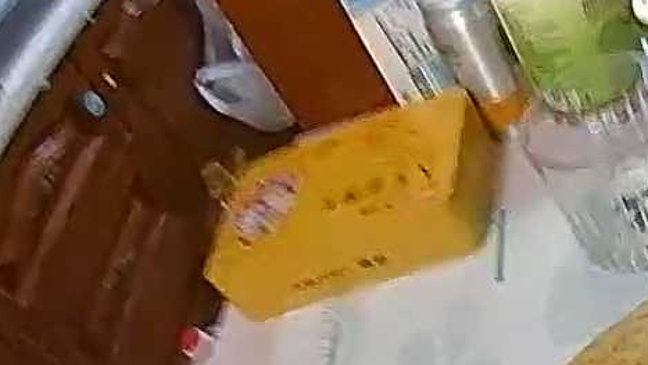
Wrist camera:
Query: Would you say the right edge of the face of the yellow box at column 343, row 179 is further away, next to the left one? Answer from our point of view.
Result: Nope.
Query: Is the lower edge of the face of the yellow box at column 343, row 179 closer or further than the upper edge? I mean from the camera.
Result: Closer.
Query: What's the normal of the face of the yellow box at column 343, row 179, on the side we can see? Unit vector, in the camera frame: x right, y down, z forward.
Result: x=-0.53, y=-0.66, z=-0.53
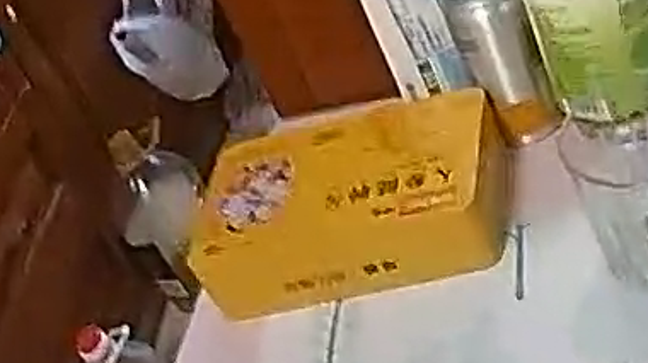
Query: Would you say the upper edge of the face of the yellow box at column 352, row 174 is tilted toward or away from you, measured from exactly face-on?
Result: Away from me.
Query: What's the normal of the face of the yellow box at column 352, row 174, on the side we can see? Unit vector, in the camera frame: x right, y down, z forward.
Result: x=-0.41, y=-0.69, z=-0.60
